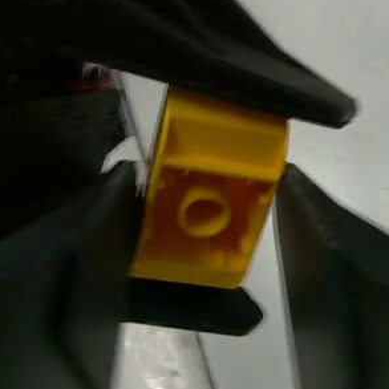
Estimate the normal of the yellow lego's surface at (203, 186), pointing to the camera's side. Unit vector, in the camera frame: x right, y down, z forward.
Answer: (0.01, 0.55, -0.83)
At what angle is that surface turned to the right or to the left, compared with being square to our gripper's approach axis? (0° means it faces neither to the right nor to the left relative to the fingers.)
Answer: right by 3 degrees
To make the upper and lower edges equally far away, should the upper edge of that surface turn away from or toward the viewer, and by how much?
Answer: turn it away from the viewer by 33 degrees
